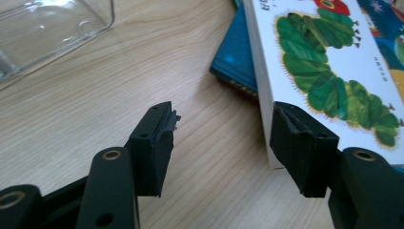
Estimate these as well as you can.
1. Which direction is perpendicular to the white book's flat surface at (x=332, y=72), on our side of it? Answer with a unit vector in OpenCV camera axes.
(0.28, -0.36, -0.89)
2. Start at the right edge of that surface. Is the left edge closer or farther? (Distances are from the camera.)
closer
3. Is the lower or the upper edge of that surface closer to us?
lower
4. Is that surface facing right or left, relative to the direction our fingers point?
right
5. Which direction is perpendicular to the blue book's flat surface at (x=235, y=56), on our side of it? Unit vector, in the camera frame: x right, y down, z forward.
(0.27, -0.32, -0.91)
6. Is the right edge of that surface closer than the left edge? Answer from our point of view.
no
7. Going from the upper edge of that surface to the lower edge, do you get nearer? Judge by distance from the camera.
yes
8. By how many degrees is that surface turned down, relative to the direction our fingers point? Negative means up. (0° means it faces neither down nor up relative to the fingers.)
-37
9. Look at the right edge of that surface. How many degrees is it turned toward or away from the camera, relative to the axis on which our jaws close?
away by 16 degrees
